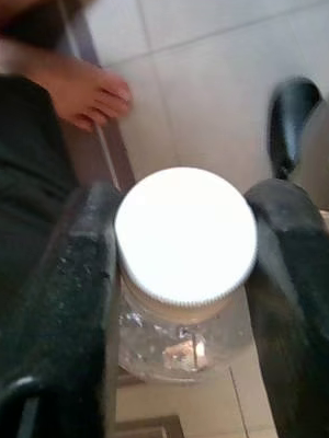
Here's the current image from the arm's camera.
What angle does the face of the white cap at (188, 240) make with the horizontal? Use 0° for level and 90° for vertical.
40°
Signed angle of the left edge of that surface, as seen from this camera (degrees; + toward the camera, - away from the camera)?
4
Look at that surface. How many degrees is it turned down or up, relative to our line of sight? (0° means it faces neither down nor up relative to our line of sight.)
21° up
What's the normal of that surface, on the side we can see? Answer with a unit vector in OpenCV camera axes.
x=0.01, y=-0.41, z=-0.91
